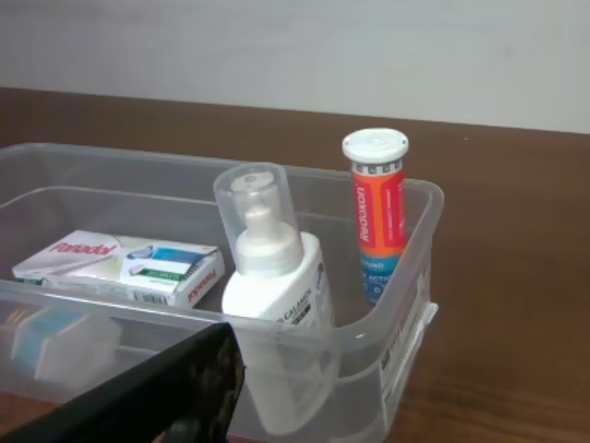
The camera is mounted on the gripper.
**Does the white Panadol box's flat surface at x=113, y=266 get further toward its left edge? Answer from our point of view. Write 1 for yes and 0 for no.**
1

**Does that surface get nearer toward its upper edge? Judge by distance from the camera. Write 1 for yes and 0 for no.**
0

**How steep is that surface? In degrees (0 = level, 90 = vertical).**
4 degrees

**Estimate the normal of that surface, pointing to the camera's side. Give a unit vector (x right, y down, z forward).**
x=-0.19, y=-0.79, z=-0.59

